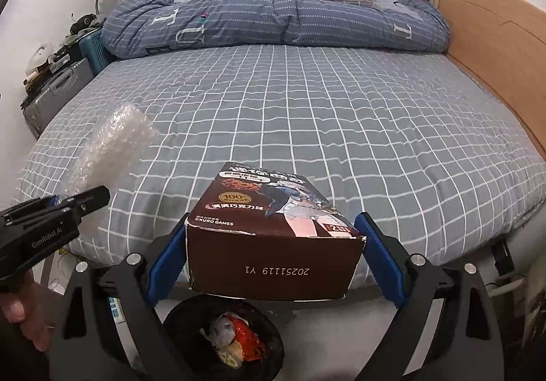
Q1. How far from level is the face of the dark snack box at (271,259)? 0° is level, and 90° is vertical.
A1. 48 degrees

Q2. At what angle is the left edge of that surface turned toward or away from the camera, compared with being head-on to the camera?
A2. 4 degrees toward the camera

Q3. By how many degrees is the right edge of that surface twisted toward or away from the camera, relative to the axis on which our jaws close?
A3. 5 degrees away from the camera

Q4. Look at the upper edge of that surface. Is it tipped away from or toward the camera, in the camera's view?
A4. toward the camera

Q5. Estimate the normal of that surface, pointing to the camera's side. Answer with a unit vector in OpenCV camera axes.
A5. x=0.07, y=0.21, z=-0.97

